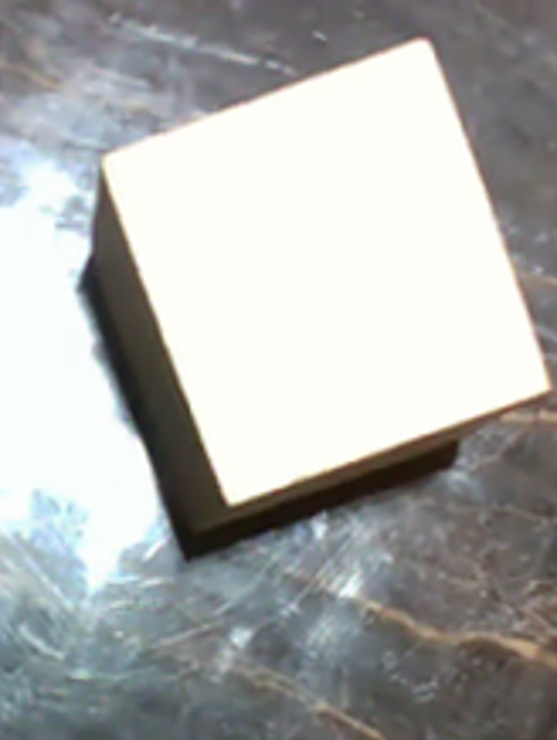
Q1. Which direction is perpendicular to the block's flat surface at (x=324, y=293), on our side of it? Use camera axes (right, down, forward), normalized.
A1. (0.13, -0.16, -0.98)

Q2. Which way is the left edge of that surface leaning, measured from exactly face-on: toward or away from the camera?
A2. toward

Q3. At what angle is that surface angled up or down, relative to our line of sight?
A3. up by 12 degrees

